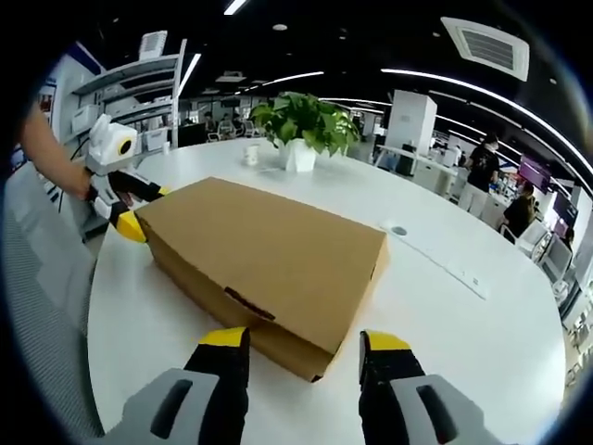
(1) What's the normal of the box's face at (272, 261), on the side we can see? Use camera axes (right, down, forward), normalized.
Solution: (0.04, -0.85, -0.52)
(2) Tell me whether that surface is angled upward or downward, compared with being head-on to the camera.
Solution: up
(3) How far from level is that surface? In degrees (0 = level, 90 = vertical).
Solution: 3°
